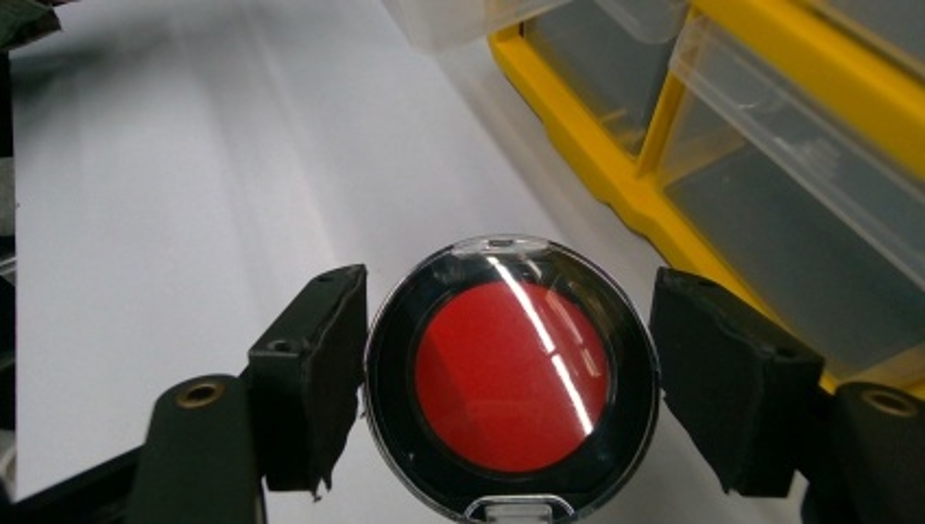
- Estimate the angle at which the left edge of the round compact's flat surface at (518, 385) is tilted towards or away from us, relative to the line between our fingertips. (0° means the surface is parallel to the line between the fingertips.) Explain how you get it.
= Normal (right, down, forward): (-0.07, -0.30, -0.95)
Line between the fingertips: (1.00, 0.01, 0.01)
Result: 5 degrees away from us
